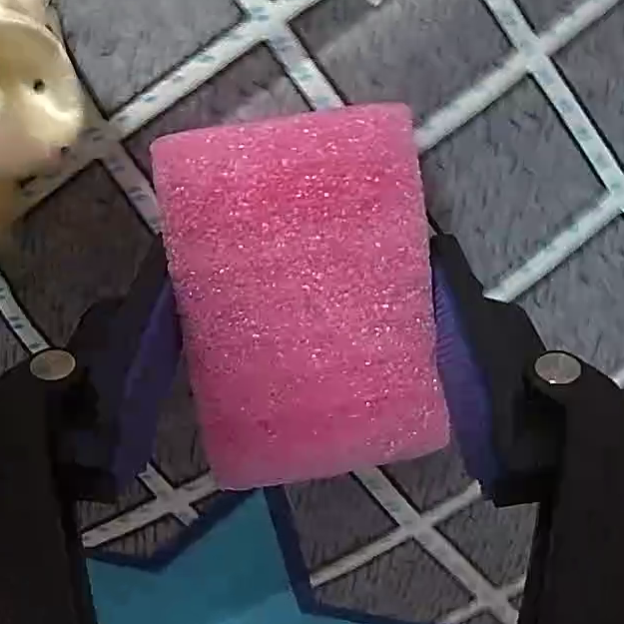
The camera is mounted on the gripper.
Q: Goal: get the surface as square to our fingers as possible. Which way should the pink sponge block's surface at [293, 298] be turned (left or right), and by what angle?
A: turn it 2 deg left
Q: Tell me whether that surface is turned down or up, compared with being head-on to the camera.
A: down
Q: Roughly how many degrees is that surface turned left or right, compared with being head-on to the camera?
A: 0 deg
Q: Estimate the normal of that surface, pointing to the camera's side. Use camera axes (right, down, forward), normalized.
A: (0.04, 0.28, -0.96)
